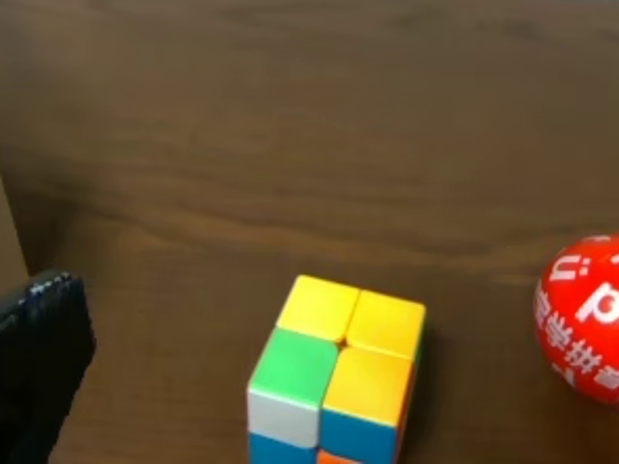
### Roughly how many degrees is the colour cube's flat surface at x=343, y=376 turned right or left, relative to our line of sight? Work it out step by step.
Normal (right, down, forward): (0.00, -0.73, -0.68)
Result: Right by 2 degrees.

